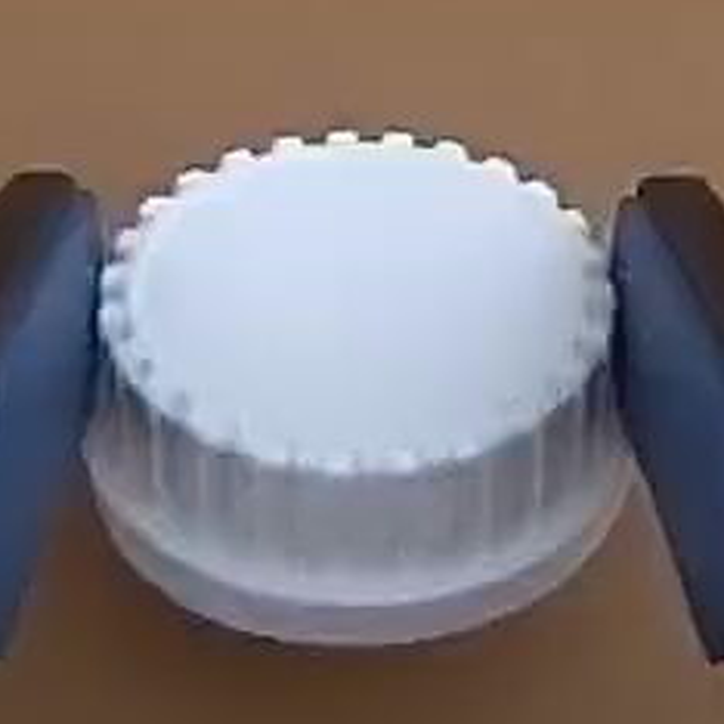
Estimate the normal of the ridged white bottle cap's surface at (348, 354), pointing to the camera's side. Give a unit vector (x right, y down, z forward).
x=0.01, y=-0.72, z=-0.69
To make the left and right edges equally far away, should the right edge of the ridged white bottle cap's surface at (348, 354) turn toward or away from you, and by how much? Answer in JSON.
{"turn": "toward", "degrees": 1}
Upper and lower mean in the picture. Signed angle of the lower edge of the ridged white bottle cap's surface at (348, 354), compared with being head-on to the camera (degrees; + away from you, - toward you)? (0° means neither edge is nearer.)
-46
